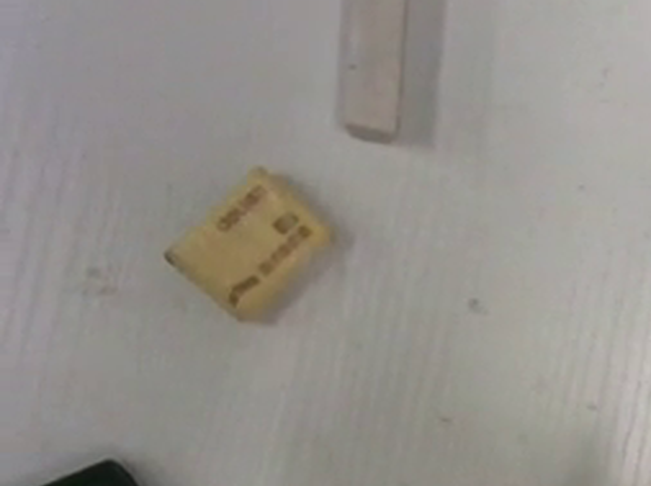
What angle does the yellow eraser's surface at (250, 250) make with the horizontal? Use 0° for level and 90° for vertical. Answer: 1 degree.
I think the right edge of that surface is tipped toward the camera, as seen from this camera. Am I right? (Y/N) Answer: Y
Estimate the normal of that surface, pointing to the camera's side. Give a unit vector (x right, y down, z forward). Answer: [-0.09, -0.11, -0.99]
